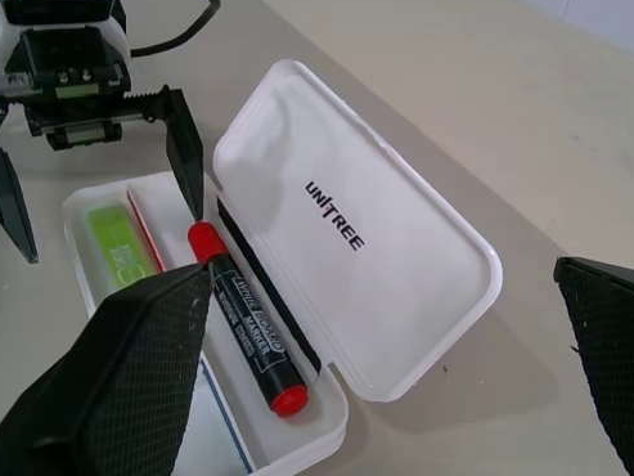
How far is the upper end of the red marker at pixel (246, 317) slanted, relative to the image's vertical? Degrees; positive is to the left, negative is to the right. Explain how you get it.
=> Ends: upper (197, 222); lower (296, 413)
Result: 27
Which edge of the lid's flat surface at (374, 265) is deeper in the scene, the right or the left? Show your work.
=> Normal (right, down, forward): [-0.65, -0.22, -0.73]
Result: left
